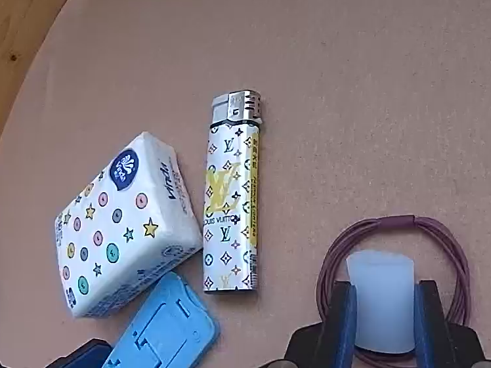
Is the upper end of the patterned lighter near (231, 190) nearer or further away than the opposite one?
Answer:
further away
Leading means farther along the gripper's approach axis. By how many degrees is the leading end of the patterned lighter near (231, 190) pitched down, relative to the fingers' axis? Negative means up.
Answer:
-57
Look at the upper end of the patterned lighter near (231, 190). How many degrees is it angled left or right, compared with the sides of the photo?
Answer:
right by 3°
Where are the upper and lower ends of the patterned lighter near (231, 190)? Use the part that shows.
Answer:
(239, 89) and (229, 292)
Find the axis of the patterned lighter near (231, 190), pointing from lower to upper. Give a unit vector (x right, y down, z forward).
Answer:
[0.04, -0.95, 0.32]
